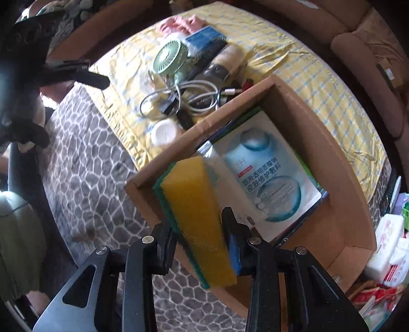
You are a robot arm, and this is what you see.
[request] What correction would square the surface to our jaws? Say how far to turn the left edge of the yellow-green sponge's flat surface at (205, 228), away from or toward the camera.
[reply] Turn it toward the camera by 4 deg.
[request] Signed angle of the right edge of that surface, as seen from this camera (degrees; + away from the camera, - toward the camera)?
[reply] -3
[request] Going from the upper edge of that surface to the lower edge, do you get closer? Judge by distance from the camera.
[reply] No.
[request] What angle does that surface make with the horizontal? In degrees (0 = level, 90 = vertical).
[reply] 17 deg.
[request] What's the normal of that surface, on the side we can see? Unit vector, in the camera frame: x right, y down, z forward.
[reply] [-0.05, 0.13, -0.99]
